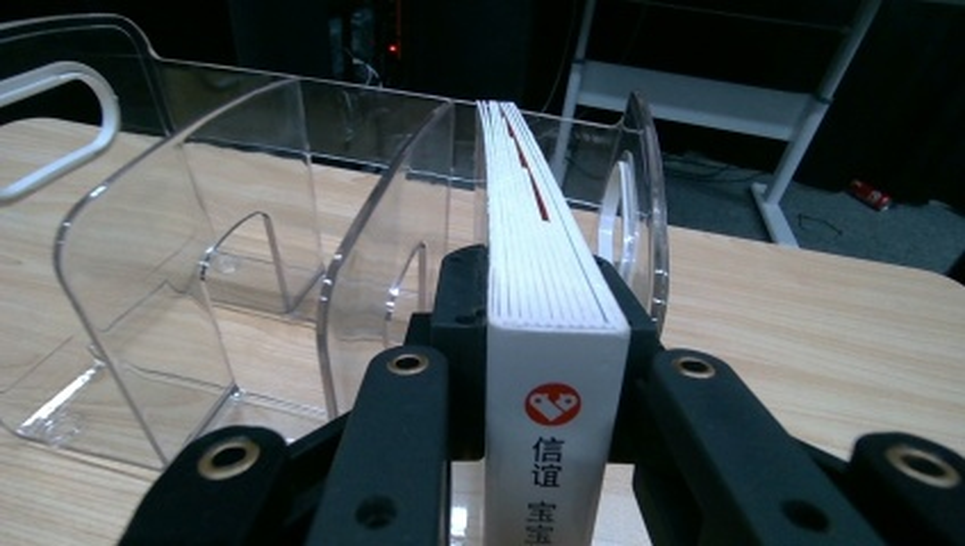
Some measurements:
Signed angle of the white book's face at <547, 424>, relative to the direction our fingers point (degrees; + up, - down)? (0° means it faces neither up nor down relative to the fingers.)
-4
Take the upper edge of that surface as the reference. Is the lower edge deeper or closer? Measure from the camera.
Deeper.
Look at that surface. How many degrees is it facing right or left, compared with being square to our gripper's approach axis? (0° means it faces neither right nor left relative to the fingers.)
1 degree right.
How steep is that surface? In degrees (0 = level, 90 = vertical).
72 degrees.
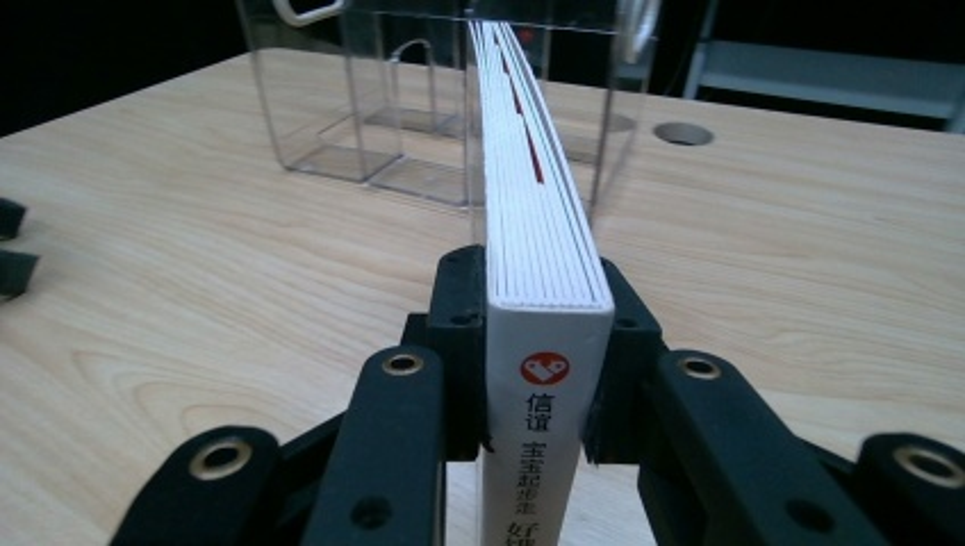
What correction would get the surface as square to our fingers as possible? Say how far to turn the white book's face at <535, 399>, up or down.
Turn it 14 degrees up.
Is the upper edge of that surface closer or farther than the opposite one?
Closer.
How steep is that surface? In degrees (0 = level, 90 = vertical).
83 degrees.
